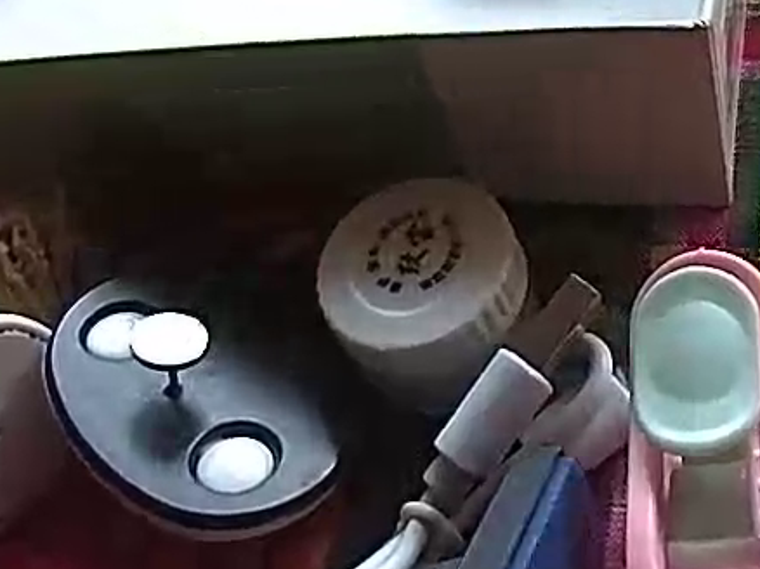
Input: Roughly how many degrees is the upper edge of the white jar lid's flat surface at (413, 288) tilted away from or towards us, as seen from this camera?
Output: 35° away
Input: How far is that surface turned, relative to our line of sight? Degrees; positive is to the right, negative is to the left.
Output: -21
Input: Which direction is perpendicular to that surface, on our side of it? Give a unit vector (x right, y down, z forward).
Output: [-0.33, -0.55, -0.77]
